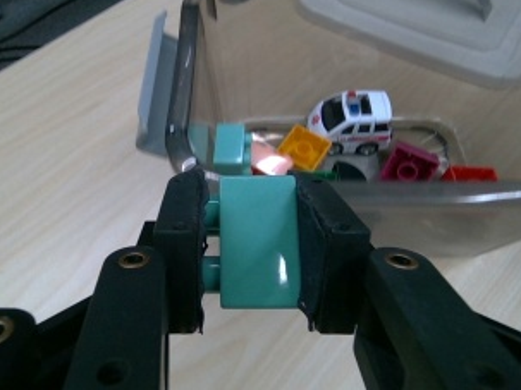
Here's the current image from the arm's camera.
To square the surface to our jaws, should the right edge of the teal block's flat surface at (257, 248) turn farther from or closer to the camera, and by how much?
Turn it 3 deg farther from the camera.
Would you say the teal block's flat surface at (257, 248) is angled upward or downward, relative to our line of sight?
Up.
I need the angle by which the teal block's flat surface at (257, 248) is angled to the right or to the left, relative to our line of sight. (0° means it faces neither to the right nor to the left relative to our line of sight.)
3 deg right.
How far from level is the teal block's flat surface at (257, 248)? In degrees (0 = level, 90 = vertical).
8 deg.
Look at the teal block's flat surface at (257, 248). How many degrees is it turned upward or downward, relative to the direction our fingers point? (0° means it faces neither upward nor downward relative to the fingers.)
39 deg up.
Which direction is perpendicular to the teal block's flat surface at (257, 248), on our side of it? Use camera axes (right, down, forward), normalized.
[0.07, -0.34, -0.94]
